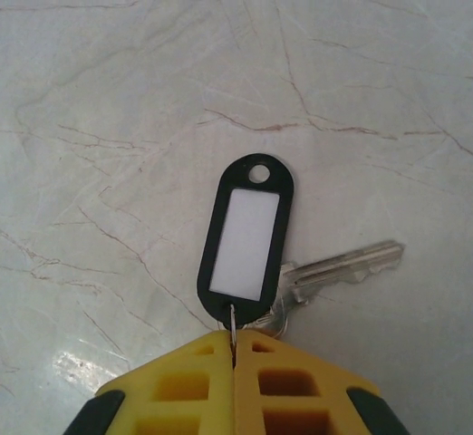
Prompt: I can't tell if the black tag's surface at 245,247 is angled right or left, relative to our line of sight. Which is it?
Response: left

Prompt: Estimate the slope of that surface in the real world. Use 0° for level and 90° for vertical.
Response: 1 degree

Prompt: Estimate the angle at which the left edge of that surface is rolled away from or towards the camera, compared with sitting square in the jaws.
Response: away from the camera by 11 degrees

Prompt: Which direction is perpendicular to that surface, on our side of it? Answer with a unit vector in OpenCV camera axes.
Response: x=-0.18, y=-0.21, z=-0.96

